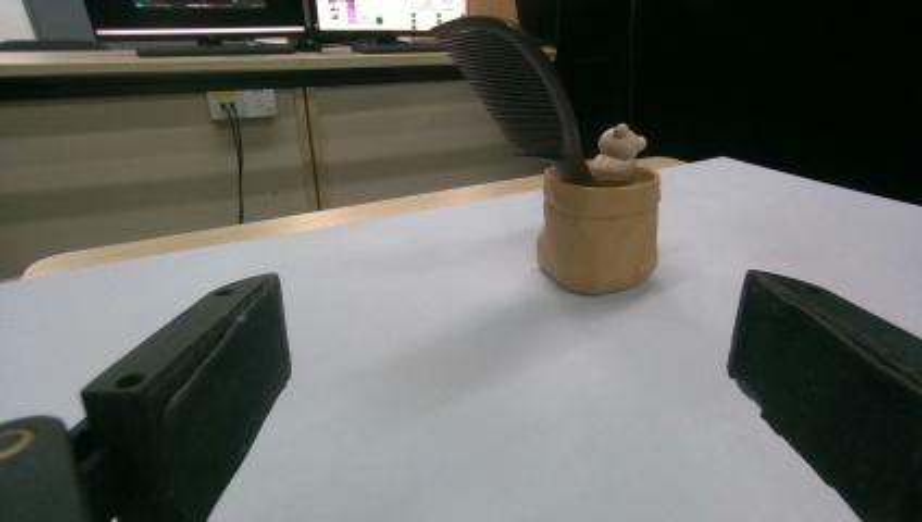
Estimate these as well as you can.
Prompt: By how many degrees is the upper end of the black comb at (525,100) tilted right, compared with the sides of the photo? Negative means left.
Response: -36

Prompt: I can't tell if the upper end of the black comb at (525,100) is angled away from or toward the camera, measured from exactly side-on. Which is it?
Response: toward the camera

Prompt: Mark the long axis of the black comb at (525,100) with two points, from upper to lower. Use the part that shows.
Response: (457,6) and (588,186)

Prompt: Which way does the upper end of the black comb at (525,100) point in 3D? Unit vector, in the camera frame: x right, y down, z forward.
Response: [-0.59, -0.46, -0.67]

